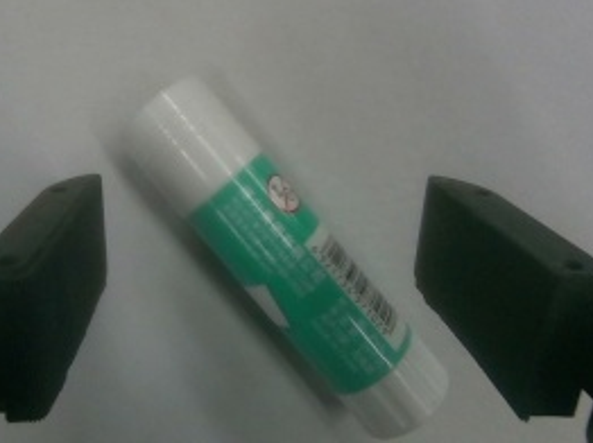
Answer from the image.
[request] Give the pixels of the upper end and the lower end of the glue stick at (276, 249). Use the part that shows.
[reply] (155, 97) and (417, 425)
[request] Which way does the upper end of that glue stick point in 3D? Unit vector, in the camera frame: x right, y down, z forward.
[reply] (-0.61, -0.77, -0.17)
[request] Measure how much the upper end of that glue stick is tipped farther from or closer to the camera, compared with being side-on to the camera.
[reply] 13 degrees closer
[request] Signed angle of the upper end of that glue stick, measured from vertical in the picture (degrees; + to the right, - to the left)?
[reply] -39
